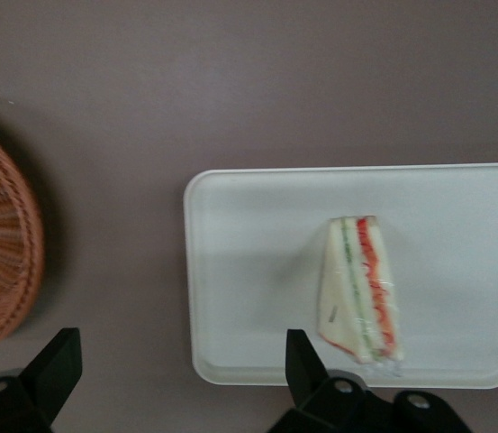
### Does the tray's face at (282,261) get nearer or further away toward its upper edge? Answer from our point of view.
nearer

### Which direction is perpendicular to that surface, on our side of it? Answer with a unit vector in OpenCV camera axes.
x=0.02, y=0.24, z=-0.97

